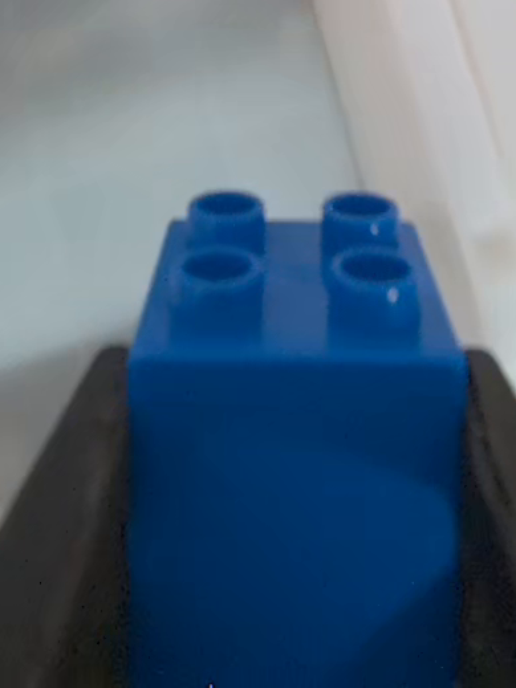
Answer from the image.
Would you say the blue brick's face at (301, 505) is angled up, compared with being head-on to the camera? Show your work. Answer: Normal (right, down, forward): [-0.03, 0.40, -0.92]
Result: nope
